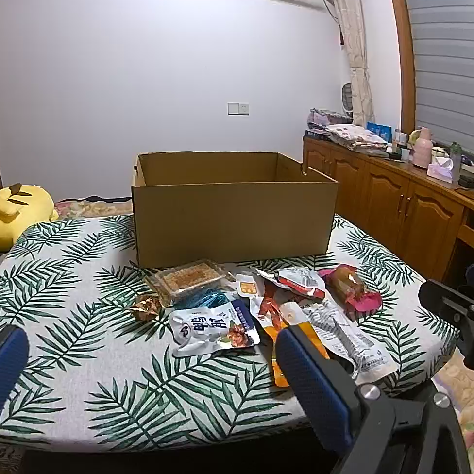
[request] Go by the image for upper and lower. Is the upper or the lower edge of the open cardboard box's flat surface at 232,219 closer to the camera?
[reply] upper
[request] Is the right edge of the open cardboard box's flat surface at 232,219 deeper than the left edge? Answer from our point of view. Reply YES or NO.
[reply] YES
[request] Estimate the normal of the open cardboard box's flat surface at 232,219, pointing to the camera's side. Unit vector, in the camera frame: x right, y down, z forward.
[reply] (0.28, 0.47, -0.84)
